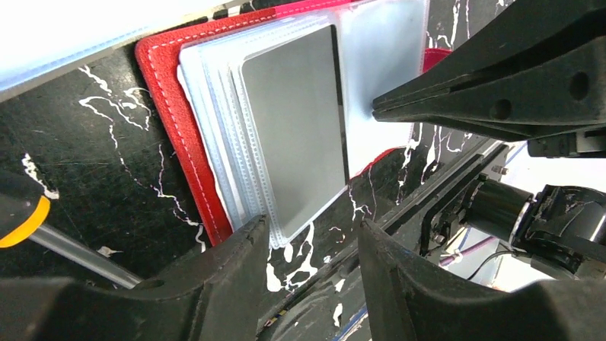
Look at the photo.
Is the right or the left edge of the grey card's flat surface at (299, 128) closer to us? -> left
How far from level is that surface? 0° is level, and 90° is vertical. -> 4 deg
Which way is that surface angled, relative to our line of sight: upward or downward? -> down
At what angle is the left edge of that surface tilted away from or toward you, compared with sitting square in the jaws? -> 47 deg toward
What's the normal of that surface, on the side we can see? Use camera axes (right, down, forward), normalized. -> (0.71, 0.29, -0.64)
